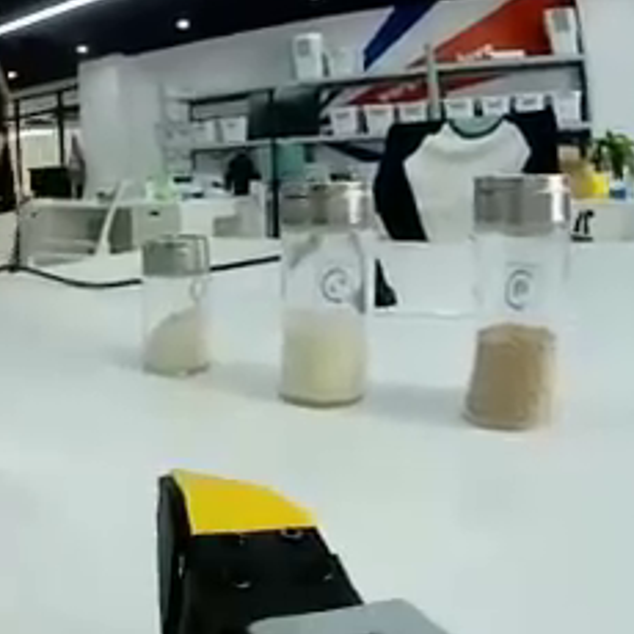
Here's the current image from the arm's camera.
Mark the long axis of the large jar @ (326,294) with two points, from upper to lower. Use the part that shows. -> (320,182) and (325,406)
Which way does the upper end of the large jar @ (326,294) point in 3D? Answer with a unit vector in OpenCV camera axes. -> (-0.03, -0.97, -0.23)
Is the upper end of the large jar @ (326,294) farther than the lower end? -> nope
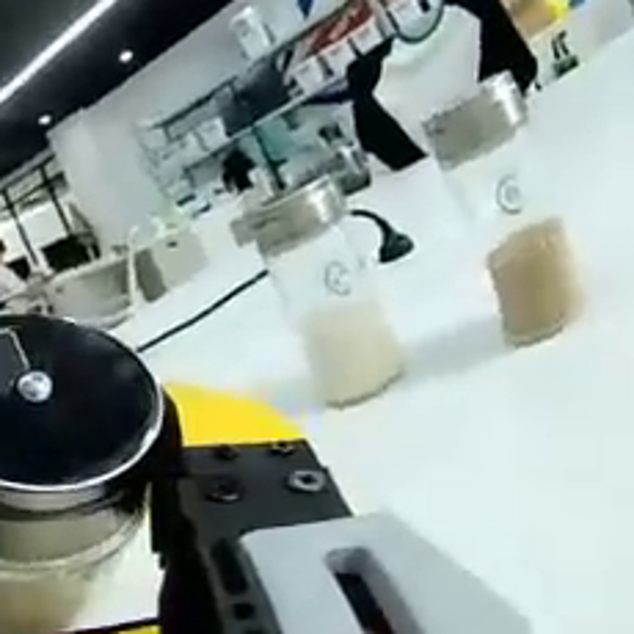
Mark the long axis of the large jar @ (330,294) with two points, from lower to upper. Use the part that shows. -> (367,397) and (288,192)
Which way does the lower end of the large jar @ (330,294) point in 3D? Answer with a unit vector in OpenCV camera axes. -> (0.37, 0.88, 0.28)
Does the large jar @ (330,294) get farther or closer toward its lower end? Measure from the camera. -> farther
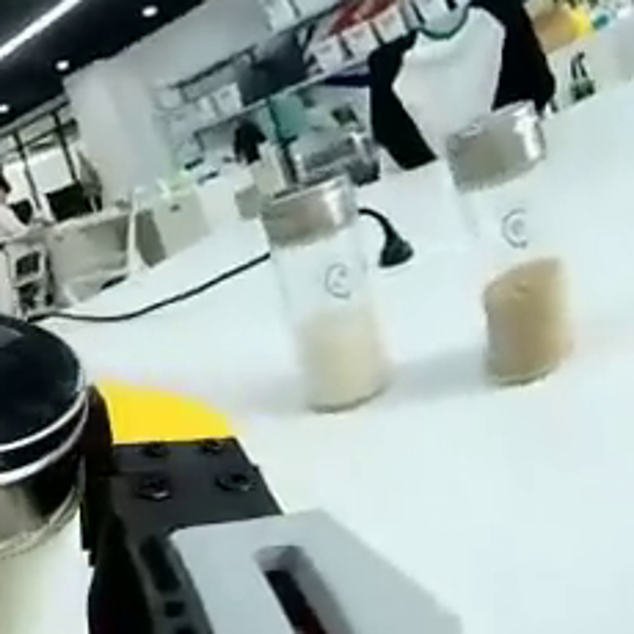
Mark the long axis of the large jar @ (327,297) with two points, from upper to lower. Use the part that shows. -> (298,188) and (348,407)
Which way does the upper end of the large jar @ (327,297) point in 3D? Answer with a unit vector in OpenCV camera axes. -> (-0.26, -0.92, -0.30)
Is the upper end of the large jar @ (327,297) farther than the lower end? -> nope
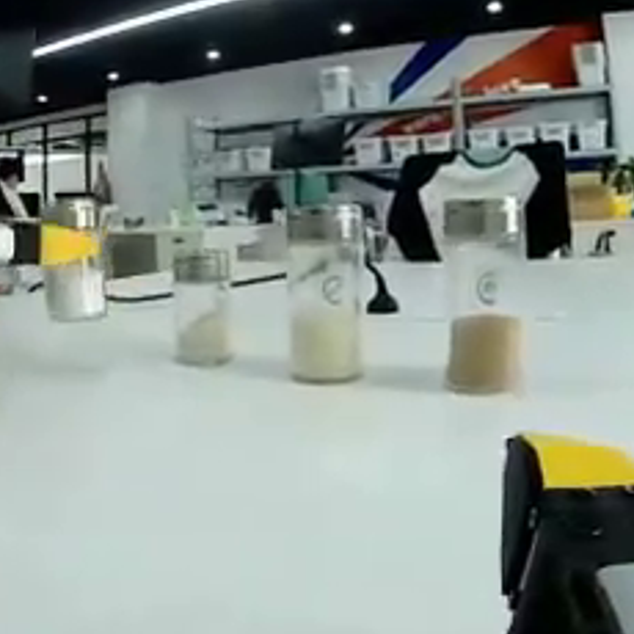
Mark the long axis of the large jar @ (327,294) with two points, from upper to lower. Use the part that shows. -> (325,206) and (327,382)
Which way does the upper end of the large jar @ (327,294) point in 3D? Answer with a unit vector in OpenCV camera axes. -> (-0.02, -0.99, -0.17)
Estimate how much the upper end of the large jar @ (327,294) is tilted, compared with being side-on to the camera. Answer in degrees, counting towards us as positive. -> 8
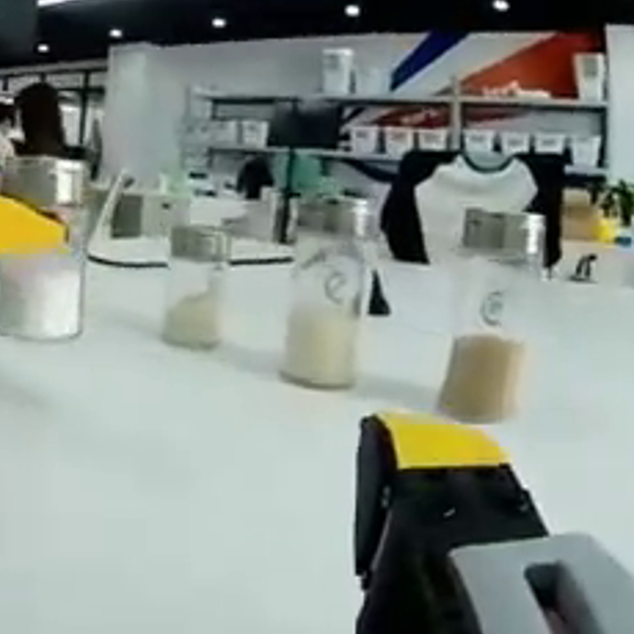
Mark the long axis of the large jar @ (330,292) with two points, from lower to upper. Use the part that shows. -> (315,387) and (339,196)
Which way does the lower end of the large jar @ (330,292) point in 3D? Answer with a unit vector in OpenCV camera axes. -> (-0.12, 0.97, 0.19)
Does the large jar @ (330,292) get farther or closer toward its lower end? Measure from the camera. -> farther
